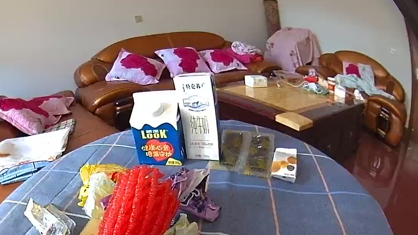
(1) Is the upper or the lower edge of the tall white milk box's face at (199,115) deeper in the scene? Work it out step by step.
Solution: Normal (right, down, forward): (-0.14, 0.30, -0.94)
Result: the lower edge
